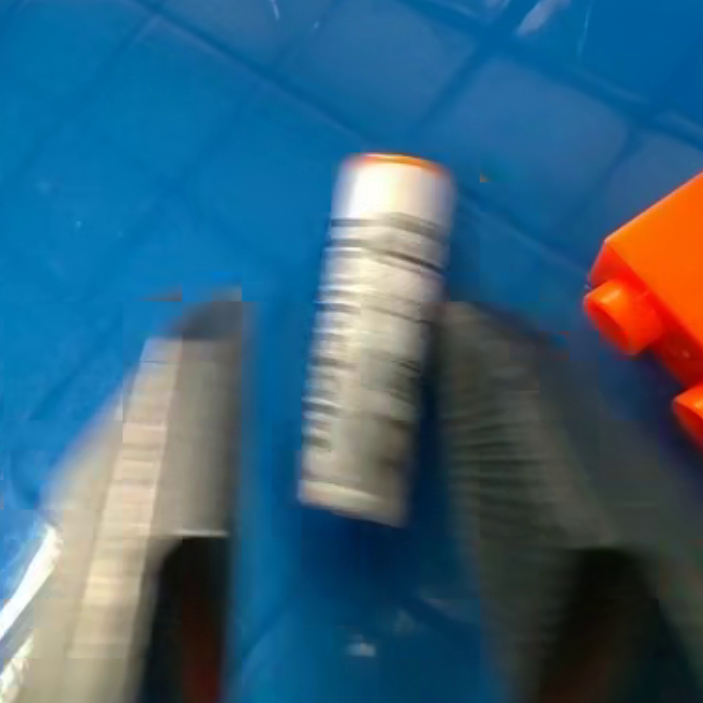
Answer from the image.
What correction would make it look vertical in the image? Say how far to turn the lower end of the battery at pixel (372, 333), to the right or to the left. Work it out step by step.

Ends: lower (348, 516); upper (395, 155)
Result: Turn it right by 7 degrees

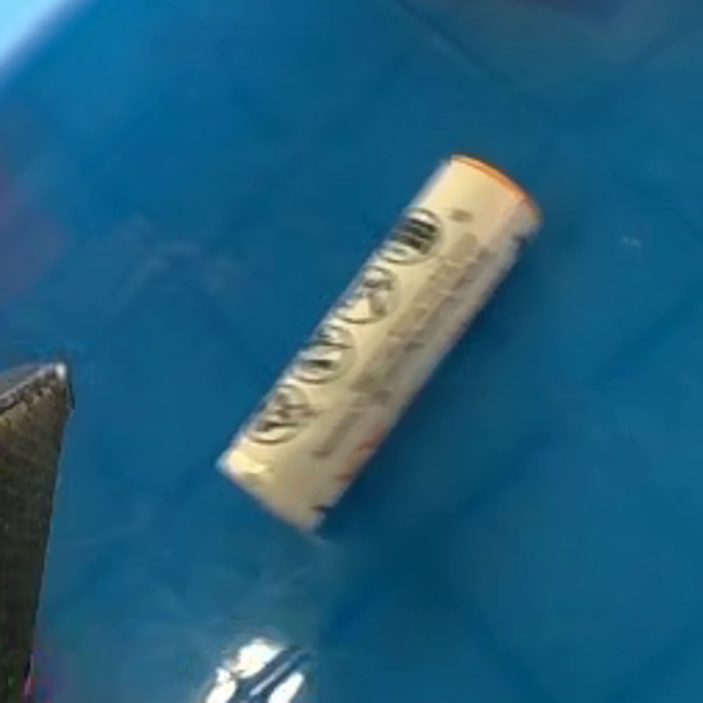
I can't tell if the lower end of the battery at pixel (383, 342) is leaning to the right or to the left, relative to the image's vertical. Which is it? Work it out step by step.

Ends: lower (264, 505); upper (504, 175)
Result: Left

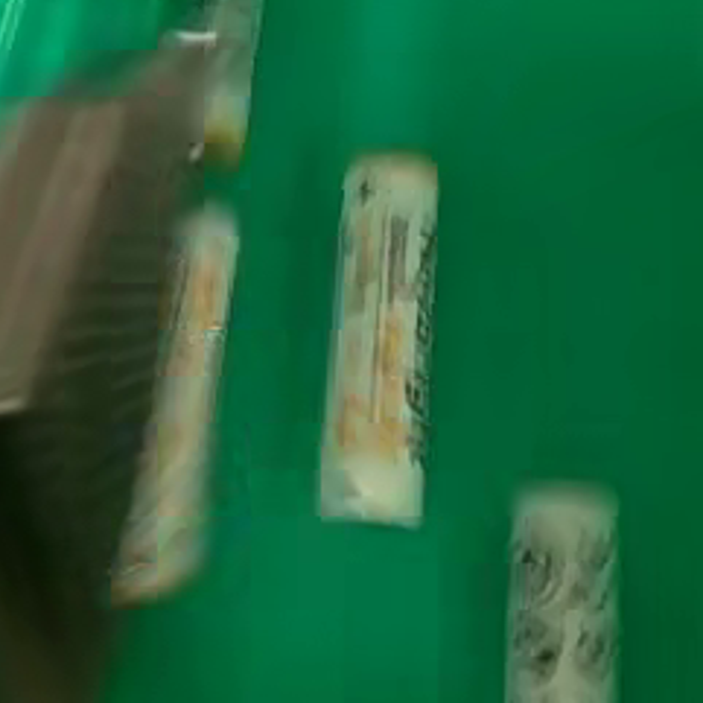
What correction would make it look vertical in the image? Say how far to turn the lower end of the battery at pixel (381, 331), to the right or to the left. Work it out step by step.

Ends: lower (370, 522); upper (391, 154)
Result: Turn it right by 3 degrees

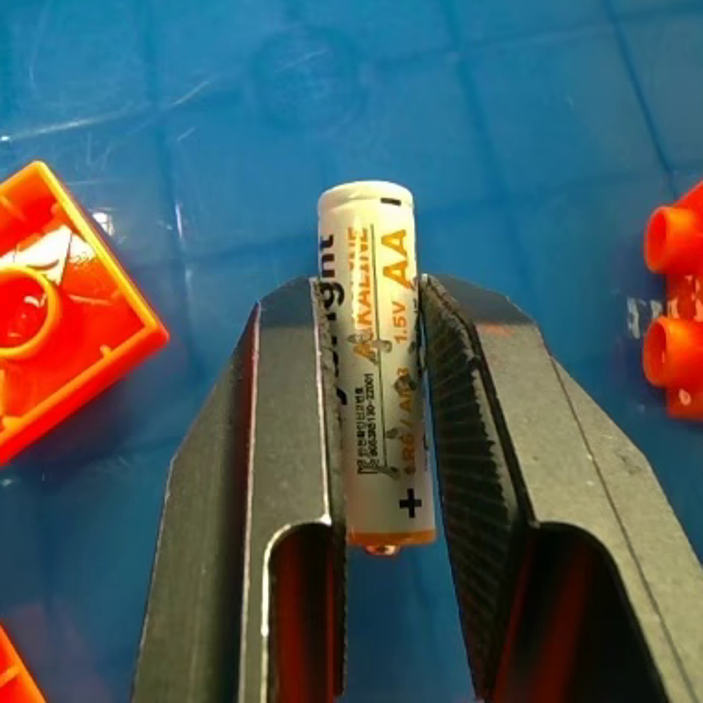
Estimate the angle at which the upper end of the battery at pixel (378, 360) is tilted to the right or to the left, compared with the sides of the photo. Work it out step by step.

Ends: upper (359, 182); lower (398, 552)
Result: Left by 6 degrees

